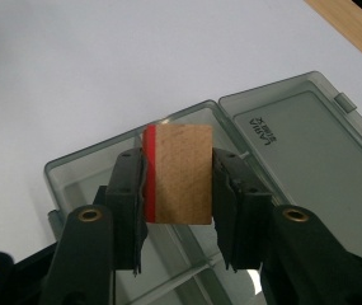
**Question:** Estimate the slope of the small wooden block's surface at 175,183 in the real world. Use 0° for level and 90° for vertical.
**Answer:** 36°

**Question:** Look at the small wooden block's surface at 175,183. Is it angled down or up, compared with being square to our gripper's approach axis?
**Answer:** up

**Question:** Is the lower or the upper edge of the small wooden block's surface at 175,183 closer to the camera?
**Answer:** the upper edge

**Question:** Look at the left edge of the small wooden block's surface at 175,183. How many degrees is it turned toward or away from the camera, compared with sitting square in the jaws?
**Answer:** 1° away from the camera

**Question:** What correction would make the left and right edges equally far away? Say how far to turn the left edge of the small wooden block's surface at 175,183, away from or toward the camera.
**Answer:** turn it 4° away from the camera

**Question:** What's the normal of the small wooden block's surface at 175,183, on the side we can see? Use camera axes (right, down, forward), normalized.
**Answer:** x=0.09, y=0.17, z=-0.98

